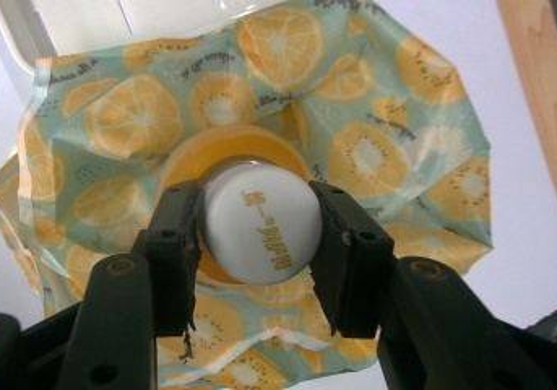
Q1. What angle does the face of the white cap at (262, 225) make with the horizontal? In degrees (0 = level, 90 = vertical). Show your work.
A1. Normal (right, down, forward): [0.24, -0.04, -0.97]
Up: [0.31, 0.08, -0.95]
Result: 8 deg

